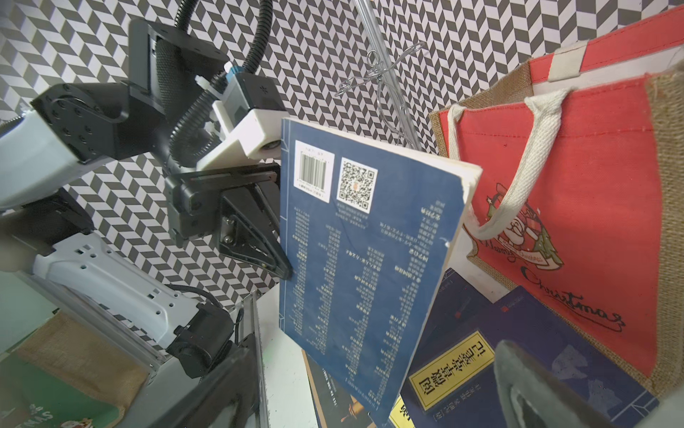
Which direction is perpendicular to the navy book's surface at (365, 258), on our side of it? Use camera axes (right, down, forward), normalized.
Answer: x=-0.58, y=0.28, z=-0.77
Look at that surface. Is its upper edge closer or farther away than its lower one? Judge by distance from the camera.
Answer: Closer
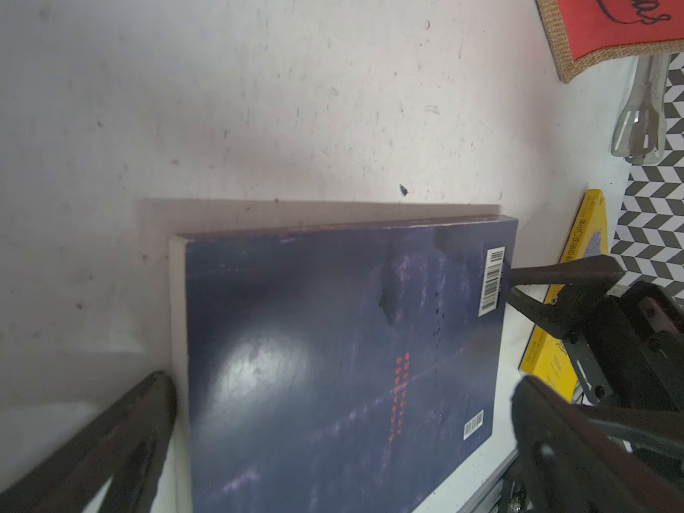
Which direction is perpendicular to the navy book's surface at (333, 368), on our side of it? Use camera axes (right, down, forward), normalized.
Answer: x=0.68, y=0.20, z=-0.70
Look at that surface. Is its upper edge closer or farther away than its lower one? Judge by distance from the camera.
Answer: Closer
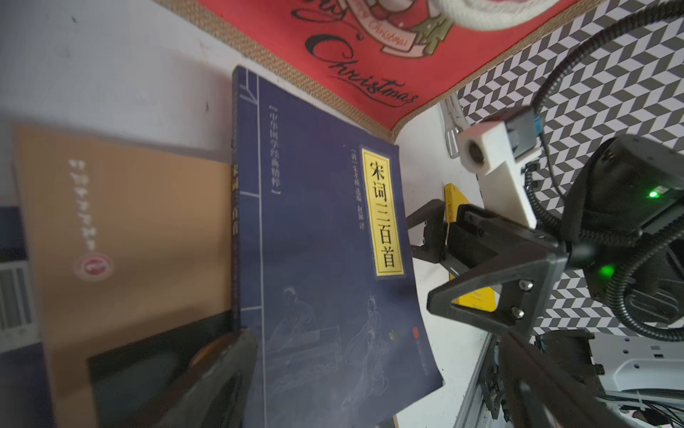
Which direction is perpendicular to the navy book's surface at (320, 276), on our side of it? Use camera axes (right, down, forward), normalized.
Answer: x=0.64, y=-0.27, z=-0.72
